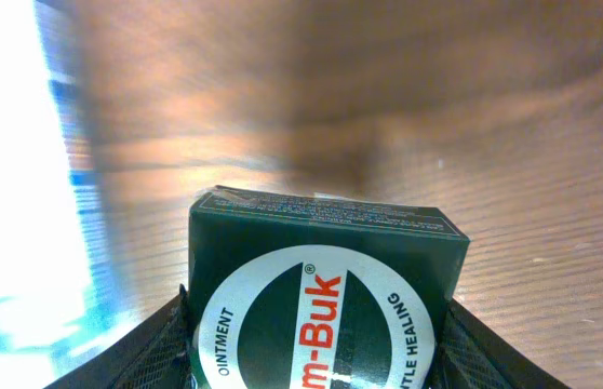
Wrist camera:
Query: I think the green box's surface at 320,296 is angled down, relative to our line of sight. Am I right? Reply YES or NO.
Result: YES
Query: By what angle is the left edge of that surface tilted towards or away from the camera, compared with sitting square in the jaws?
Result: away by 1 degree
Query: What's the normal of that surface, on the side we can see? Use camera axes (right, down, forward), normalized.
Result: x=-0.06, y=0.19, z=-0.98
